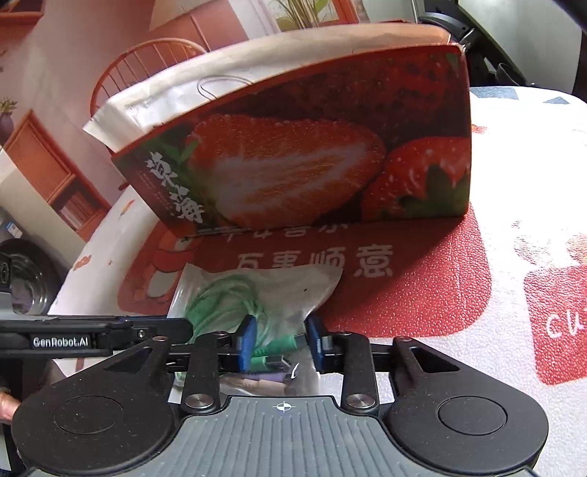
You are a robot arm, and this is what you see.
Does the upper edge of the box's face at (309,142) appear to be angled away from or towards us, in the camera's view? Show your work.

Normal (right, down, forward): [-0.24, 0.75, -0.62]
Result: towards

